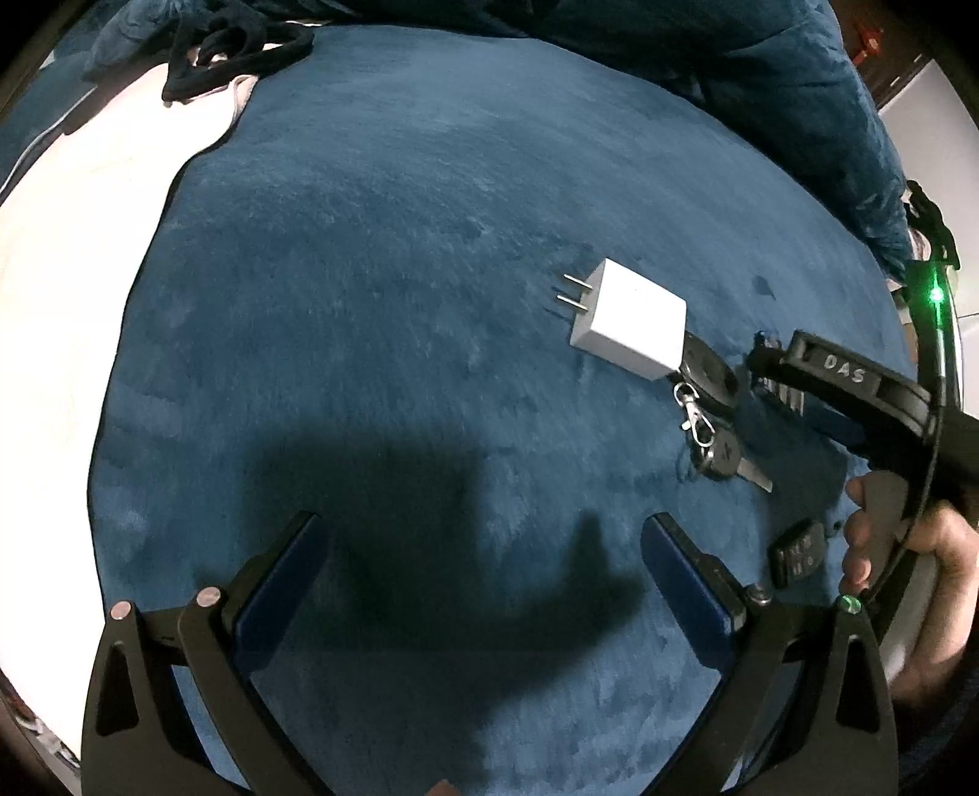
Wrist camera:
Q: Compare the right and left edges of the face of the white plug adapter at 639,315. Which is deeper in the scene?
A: the right edge
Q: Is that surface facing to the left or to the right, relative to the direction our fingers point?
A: to the right
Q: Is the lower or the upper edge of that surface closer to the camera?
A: the lower edge
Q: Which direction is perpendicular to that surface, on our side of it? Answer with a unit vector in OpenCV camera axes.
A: (0.17, -0.18, -0.97)
